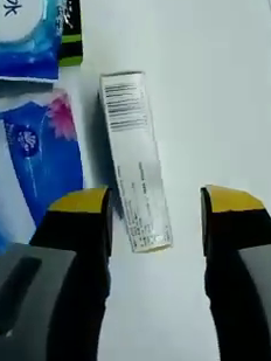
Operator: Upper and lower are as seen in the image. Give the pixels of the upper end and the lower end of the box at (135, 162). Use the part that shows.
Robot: (119, 72) and (154, 250)
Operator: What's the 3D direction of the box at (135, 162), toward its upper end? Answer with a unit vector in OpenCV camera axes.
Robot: (-0.18, -0.95, -0.23)
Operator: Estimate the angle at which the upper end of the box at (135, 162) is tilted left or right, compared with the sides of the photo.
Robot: Left by 11°.
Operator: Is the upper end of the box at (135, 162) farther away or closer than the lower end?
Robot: Closer.
